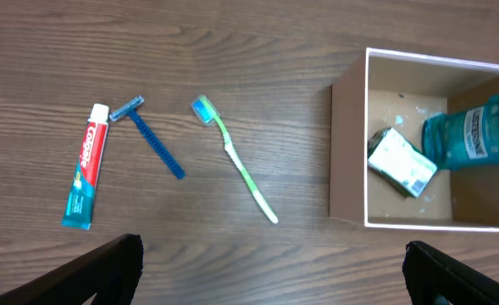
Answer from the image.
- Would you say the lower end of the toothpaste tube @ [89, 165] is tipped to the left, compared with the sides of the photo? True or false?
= True.
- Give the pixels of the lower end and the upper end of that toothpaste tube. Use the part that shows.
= [75, 228] and [102, 104]
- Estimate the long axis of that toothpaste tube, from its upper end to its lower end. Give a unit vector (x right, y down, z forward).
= [-0.16, 0.98, -0.08]
